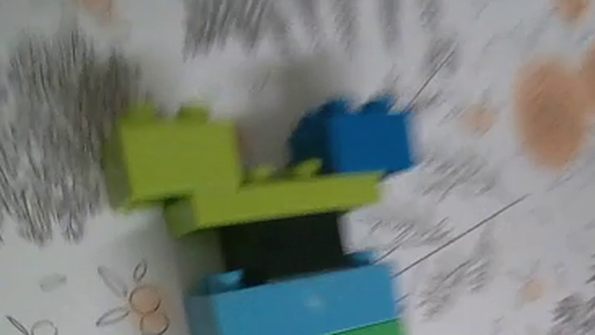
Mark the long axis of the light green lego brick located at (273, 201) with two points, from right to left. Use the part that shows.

(381, 186) and (164, 218)

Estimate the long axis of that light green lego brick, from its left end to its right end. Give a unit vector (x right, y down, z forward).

[0.89, -0.11, 0.43]

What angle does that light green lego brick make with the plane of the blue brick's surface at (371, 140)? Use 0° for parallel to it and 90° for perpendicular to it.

0°

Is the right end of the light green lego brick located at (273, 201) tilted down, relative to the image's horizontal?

no

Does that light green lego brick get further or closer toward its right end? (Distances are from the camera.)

further

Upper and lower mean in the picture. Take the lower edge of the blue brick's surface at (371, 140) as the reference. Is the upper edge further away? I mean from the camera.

yes

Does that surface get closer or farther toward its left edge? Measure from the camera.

closer

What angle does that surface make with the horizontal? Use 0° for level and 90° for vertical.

2°

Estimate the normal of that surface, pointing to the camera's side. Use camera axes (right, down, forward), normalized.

[0.40, -0.23, -0.89]

